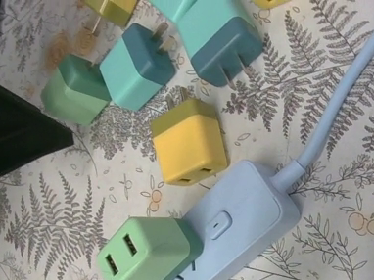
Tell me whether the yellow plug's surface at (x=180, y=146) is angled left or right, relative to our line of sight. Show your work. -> Normal (right, down, forward): x=-0.62, y=-0.16, z=-0.77
Result: left
